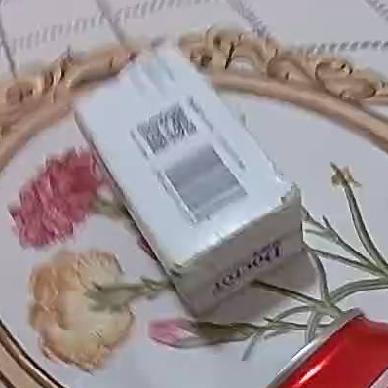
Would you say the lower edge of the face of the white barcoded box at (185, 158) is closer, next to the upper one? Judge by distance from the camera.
Yes
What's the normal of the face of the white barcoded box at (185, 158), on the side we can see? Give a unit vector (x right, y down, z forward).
x=-0.25, y=-0.56, z=-0.79
